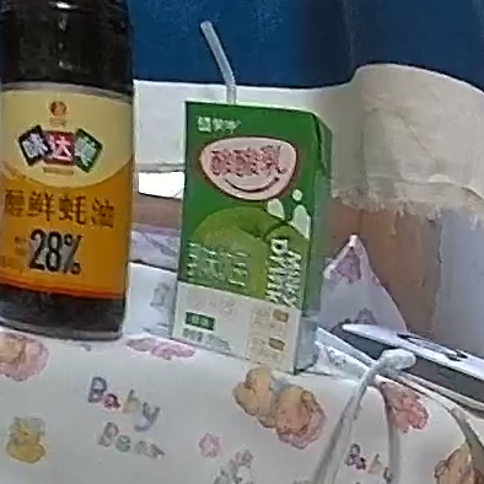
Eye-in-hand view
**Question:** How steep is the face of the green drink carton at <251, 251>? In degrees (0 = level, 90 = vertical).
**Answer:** 90 degrees

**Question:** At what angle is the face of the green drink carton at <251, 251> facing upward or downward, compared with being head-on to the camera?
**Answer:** Up by 3 degrees

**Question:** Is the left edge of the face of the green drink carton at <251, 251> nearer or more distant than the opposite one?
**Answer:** More distant

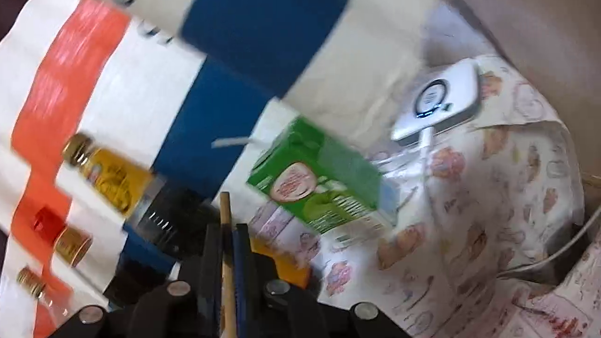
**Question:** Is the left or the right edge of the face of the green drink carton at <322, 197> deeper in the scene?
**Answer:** Left

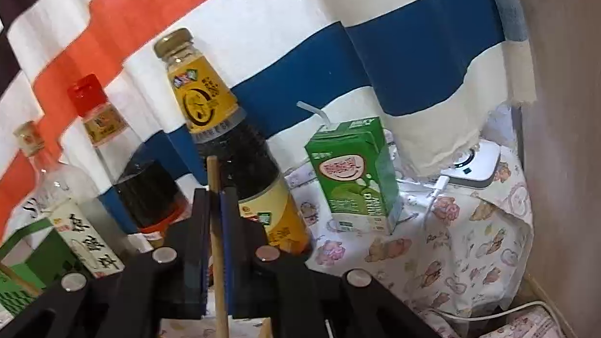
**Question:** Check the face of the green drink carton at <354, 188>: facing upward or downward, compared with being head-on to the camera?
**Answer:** Down

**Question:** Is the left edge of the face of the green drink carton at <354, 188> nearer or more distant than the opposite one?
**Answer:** More distant

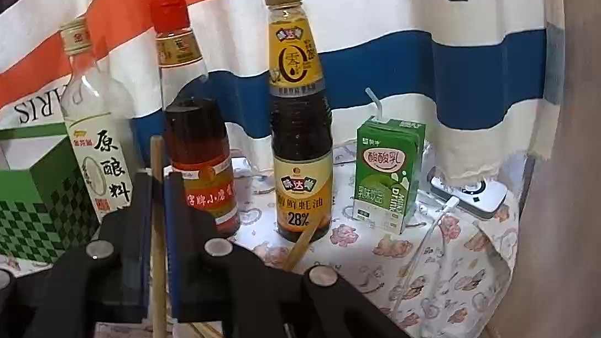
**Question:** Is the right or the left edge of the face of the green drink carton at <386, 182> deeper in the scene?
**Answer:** Left

